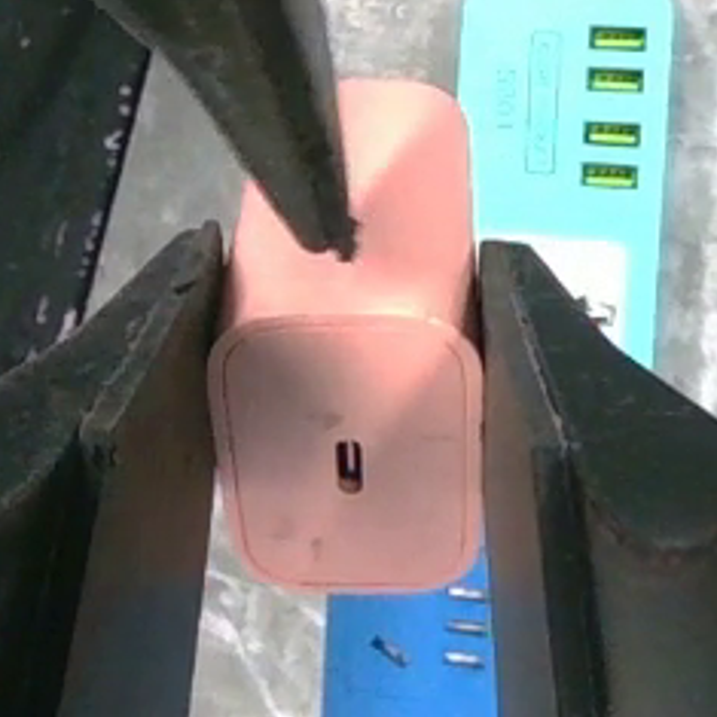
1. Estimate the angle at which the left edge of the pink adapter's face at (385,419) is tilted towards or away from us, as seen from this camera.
away from us by 2°
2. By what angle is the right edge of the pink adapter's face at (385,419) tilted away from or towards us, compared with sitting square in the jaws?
0°
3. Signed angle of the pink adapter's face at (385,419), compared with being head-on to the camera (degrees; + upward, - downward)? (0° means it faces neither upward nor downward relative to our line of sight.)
-46
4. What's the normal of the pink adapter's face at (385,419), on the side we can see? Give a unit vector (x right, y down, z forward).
(-0.04, 0.69, -0.72)
